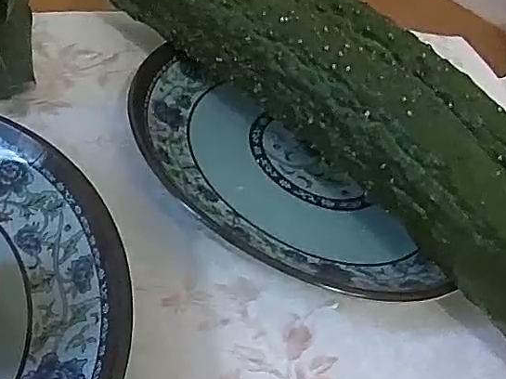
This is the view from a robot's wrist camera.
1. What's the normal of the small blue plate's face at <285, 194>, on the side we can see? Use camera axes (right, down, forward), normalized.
(0.23, -0.74, -0.63)
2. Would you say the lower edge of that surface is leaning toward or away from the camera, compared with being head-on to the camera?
toward
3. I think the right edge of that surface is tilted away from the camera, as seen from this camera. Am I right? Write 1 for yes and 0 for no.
1
